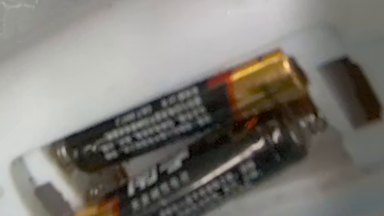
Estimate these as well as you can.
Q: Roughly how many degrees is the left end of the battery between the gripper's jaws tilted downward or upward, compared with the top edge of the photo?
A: Downward by 21°.
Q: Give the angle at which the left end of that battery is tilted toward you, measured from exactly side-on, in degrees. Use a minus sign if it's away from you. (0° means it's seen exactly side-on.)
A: -30
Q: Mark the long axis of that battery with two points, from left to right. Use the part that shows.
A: [54, 163] and [303, 70]
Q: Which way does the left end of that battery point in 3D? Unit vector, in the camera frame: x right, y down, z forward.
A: x=-0.84, y=0.29, z=0.46
